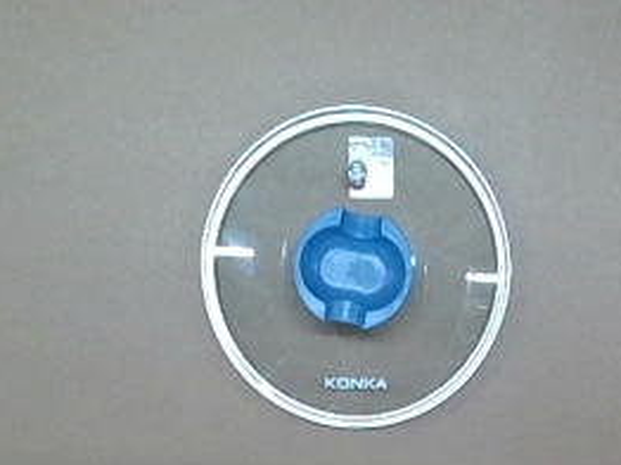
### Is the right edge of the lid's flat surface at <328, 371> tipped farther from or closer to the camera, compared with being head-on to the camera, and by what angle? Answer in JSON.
{"direction": "closer", "degrees": 2}

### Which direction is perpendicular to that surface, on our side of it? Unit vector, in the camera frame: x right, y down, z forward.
[-0.05, -0.08, -1.00]

